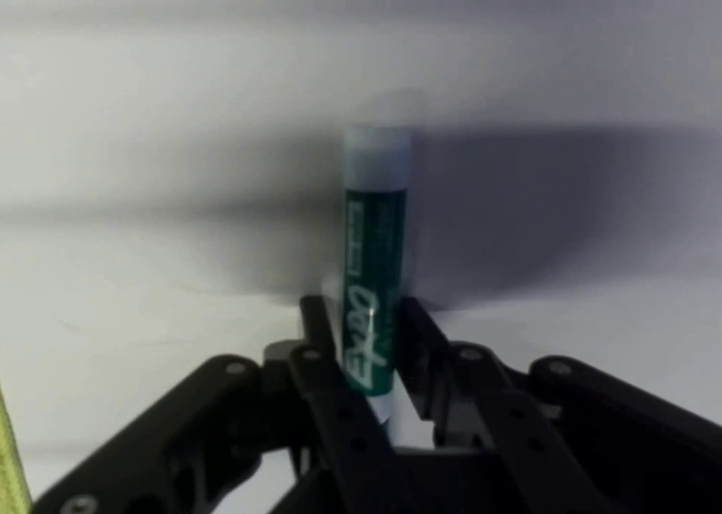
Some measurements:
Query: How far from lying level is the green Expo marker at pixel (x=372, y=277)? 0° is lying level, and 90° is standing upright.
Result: 9°
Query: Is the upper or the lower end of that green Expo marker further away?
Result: the lower end
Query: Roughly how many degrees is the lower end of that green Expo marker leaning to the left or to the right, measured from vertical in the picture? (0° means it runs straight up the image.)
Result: 3° to the left
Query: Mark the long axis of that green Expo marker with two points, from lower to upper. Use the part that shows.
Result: (x=365, y=430) and (x=379, y=127)
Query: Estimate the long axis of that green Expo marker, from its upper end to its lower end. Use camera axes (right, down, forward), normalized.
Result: (-0.04, 0.98, 0.21)
